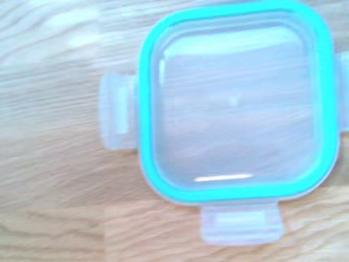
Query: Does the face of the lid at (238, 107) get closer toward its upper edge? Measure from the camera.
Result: No.
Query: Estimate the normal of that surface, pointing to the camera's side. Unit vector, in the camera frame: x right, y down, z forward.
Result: x=-0.09, y=-0.08, z=-0.99
